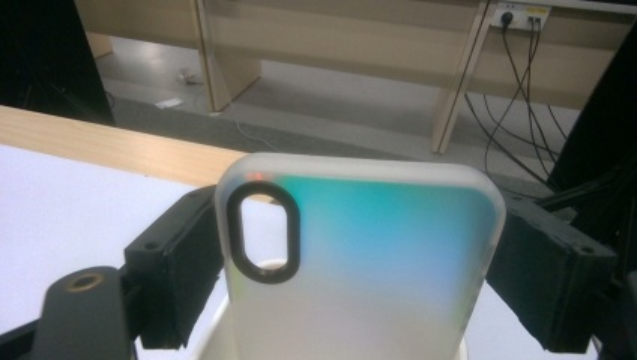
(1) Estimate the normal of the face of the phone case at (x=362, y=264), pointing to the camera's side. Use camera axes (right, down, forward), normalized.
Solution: [-0.05, 0.45, -0.89]
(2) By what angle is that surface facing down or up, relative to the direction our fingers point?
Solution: Down by 9°.
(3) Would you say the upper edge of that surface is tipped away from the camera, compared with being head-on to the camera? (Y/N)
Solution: N
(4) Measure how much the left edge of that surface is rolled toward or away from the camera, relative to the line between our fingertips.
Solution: Away by 3°.
